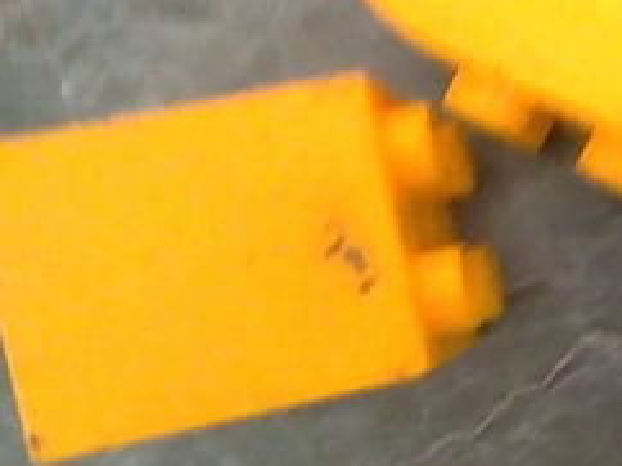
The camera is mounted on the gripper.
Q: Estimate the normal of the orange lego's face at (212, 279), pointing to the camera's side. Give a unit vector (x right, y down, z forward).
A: [-0.29, 0.00, -0.96]
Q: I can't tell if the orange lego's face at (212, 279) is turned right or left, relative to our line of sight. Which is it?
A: left
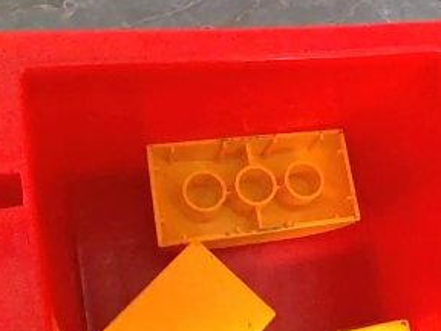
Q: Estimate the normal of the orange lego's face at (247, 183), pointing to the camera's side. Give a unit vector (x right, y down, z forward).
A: [0.13, -0.21, -0.97]
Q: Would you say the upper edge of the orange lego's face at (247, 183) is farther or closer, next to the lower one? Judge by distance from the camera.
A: farther
